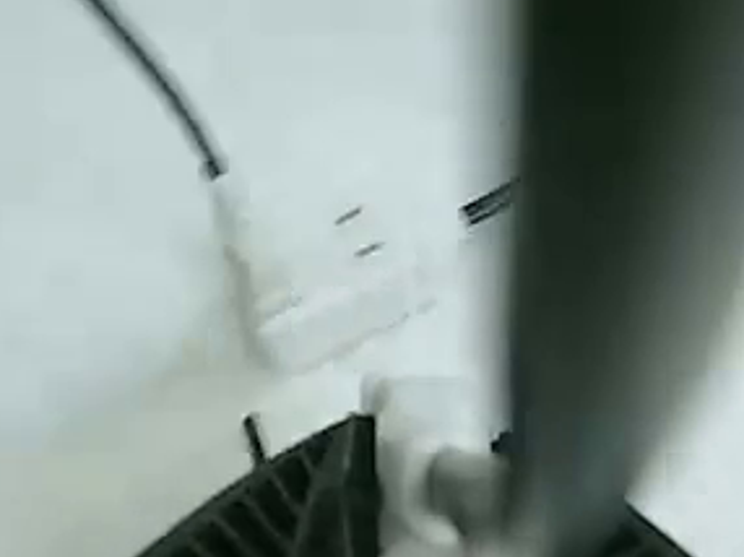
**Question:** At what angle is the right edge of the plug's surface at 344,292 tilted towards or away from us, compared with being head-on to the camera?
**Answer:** Towards us by 11 degrees

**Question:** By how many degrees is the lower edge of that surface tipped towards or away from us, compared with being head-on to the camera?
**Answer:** Towards us by 32 degrees

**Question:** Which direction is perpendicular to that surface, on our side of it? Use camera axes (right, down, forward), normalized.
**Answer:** x=-0.14, y=-0.53, z=-0.83

